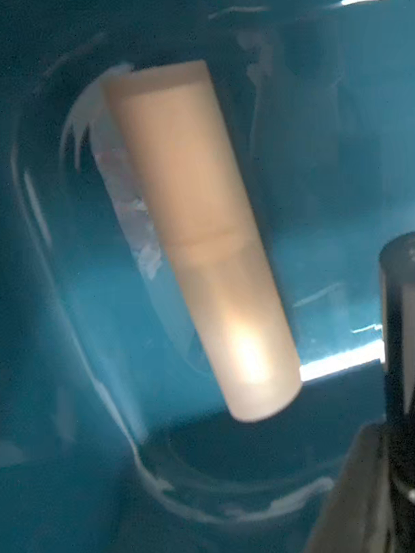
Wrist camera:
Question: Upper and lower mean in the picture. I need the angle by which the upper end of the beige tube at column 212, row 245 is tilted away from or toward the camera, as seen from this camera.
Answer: toward the camera by 21 deg

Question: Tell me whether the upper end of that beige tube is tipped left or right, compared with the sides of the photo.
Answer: left

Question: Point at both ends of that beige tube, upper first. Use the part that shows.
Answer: column 148, row 68 and column 273, row 414

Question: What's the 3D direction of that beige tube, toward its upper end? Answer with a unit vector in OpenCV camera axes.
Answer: [-0.34, -0.87, -0.36]

